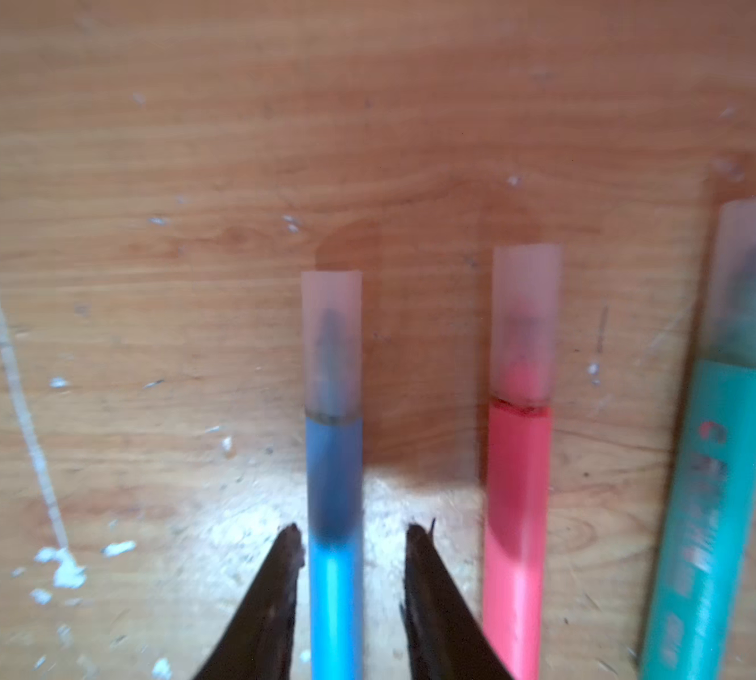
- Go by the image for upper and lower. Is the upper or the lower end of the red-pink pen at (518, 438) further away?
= Lower.
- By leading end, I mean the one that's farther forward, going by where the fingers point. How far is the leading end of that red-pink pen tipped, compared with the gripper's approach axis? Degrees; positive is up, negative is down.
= 71
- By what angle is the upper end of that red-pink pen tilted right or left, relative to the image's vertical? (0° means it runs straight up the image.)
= Right by 2°.
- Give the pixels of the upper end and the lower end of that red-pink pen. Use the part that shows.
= (525, 245) and (510, 677)
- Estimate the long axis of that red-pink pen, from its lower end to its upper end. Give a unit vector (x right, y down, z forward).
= (-0.02, -0.99, -0.17)
